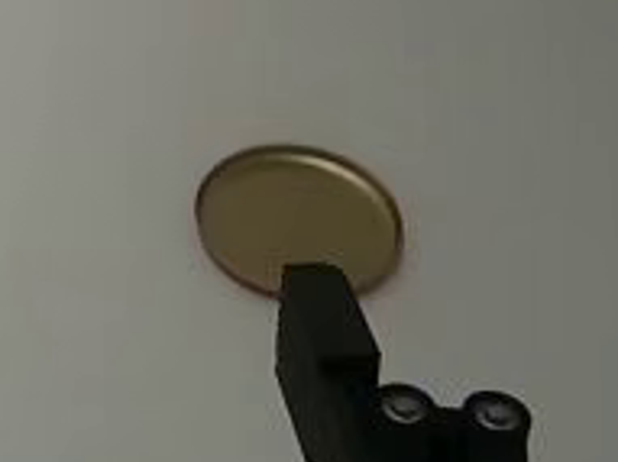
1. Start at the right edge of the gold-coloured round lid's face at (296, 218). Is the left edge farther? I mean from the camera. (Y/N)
N
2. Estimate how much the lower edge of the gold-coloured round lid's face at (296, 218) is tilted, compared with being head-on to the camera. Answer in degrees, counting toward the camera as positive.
41
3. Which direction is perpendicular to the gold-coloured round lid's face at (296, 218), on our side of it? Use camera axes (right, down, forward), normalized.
(0.14, -0.64, -0.76)
